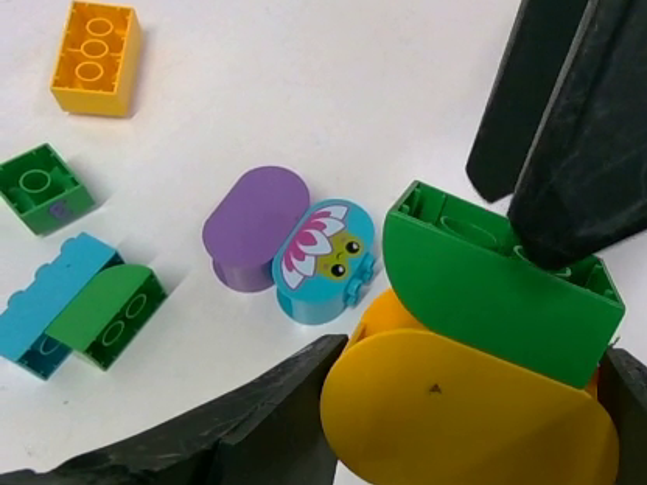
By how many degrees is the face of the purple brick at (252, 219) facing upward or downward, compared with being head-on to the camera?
Up by 30°.

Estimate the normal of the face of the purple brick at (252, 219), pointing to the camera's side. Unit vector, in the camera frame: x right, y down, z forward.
(0.00, -0.47, -0.89)

